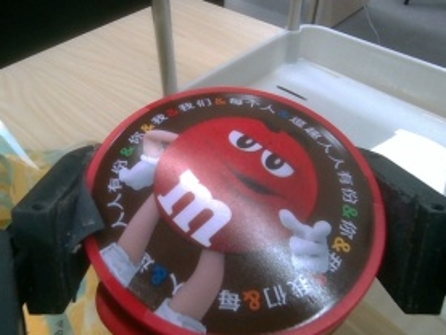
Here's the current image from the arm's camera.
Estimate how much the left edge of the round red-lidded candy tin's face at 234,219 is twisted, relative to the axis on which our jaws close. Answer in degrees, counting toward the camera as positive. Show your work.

Normal (right, down, forward): (0.08, -0.56, -0.83)
Line between the fingertips: (0.99, 0.00, 0.11)
Result: 0

